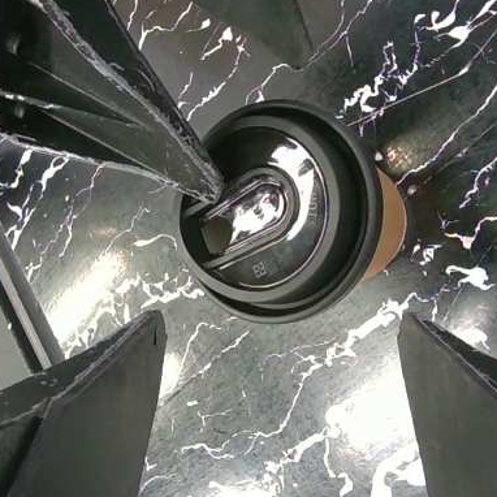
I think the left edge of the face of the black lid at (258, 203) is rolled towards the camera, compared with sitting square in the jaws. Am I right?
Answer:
no
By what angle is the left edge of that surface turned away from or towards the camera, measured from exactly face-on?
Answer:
30 deg away
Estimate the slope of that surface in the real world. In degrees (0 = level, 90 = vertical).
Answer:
4 deg
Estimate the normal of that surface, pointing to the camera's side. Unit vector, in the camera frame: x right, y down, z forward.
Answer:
x=-0.51, y=0.04, z=-0.86
